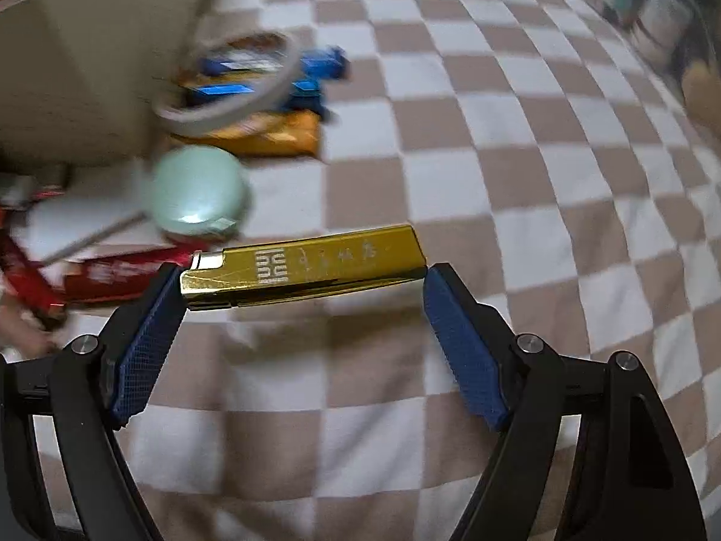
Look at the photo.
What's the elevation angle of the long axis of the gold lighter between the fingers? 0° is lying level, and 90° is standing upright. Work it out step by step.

Ends: left 180,283; right 424,249
Axis, right to left (right, down, forward): [-0.96, 0.16, -0.23]
Up: [0.04, -0.32, -0.95]
Result: 8 degrees

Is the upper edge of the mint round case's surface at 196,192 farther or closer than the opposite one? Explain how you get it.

Normal (right, down, forward): [0.01, -0.28, -0.96]
Result: farther

